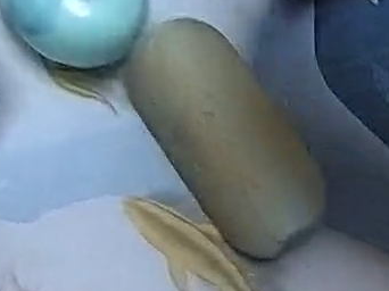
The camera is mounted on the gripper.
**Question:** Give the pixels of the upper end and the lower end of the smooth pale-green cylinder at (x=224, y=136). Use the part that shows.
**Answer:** (x=153, y=29) and (x=296, y=243)

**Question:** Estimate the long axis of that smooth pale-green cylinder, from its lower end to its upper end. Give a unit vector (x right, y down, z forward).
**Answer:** (-0.52, -0.81, 0.27)

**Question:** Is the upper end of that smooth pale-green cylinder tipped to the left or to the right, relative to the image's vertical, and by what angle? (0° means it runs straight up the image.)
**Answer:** 34 degrees left

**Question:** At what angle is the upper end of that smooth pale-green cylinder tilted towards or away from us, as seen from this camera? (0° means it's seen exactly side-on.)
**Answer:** 15 degrees away

